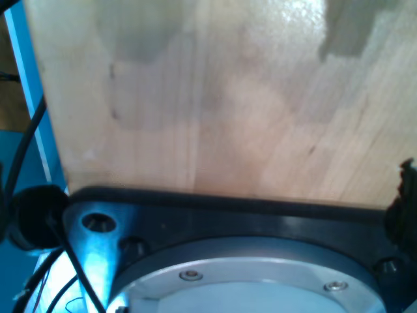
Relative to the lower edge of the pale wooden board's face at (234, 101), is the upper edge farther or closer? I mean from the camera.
Closer
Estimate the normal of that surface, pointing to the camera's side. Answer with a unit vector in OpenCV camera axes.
[-0.03, 0.68, -0.73]
